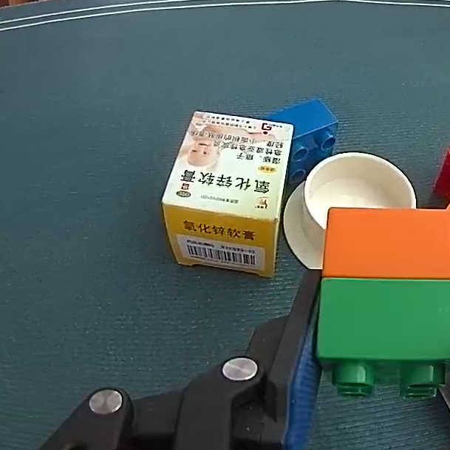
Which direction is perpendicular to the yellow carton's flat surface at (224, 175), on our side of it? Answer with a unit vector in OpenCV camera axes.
[-0.05, -0.54, -0.84]
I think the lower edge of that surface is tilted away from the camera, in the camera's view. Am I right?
no
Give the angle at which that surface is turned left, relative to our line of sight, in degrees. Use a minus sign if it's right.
3
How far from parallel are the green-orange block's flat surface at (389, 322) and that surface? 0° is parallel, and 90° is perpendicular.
13°
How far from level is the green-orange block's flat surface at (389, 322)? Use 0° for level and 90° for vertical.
12°
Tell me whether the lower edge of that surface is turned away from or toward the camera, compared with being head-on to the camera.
toward
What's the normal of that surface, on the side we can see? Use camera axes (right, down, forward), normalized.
[-0.27, -0.51, -0.82]
